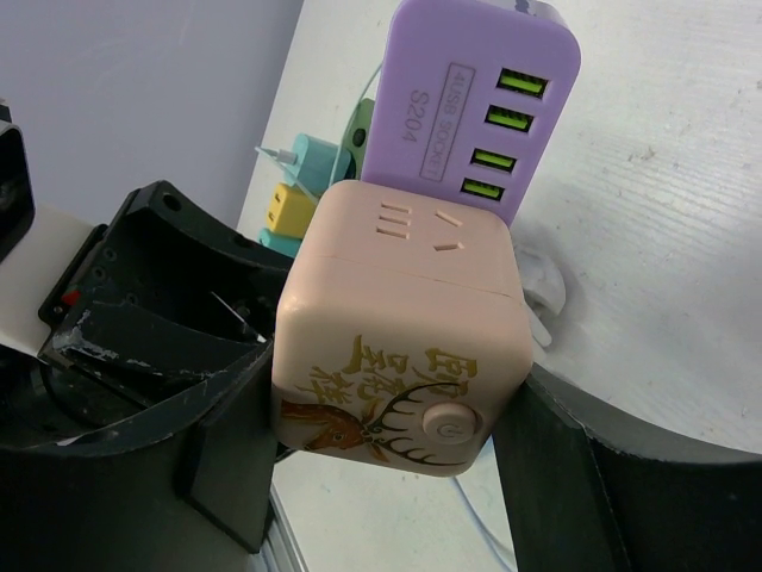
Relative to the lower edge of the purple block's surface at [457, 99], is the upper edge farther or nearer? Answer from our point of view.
Nearer.
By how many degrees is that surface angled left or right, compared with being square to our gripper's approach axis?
6° left.
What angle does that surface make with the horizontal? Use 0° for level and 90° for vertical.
59°.
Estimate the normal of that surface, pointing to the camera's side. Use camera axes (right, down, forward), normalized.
x=-0.11, y=0.58, z=-0.81
